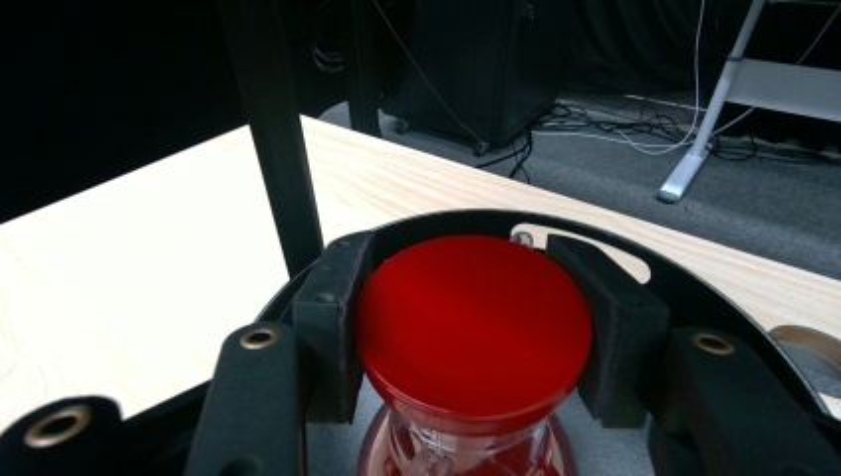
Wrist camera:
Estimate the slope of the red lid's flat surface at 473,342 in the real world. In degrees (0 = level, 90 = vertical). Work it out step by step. Normal (right, down, forward): x=0.00, y=-0.76, z=-0.64
Up: x=-0.02, y=-0.79, z=-0.62
Result: 2°
